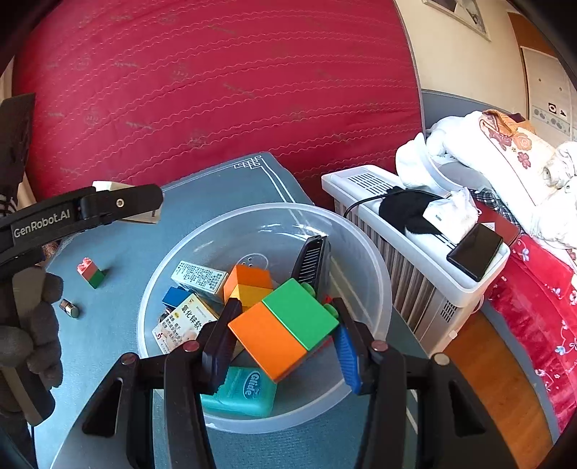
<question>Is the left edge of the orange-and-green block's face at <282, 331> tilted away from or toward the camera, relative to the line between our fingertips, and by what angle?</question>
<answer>0 deg</answer>
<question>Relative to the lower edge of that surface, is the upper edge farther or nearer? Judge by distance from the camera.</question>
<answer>Farther</answer>
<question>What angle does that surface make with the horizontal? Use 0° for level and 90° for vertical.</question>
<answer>17 deg</answer>
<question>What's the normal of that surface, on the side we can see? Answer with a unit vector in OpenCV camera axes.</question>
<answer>x=0.03, y=-0.62, z=-0.79</answer>
